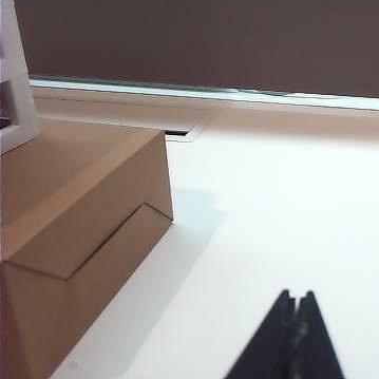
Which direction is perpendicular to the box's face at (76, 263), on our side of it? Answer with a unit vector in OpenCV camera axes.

[0.91, 0.15, -0.38]

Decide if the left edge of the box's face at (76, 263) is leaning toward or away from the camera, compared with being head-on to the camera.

Toward the camera

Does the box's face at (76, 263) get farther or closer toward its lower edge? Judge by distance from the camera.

Farther

